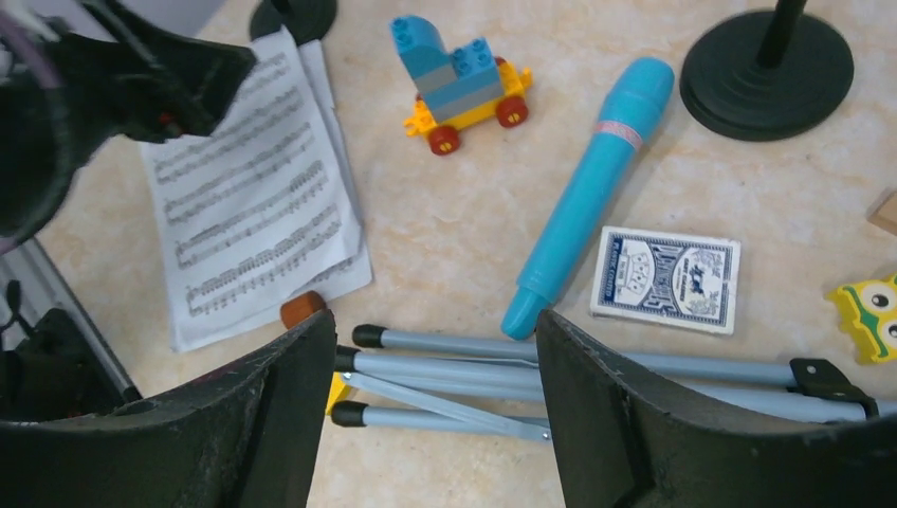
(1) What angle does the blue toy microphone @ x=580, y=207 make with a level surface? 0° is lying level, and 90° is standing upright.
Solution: 5°.
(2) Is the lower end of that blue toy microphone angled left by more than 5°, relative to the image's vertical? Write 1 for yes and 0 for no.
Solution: 1
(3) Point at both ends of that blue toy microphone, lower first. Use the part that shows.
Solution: x=510, y=336 and x=659, y=60
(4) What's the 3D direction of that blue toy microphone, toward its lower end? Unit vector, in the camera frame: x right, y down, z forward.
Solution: (-0.49, 0.87, -0.06)
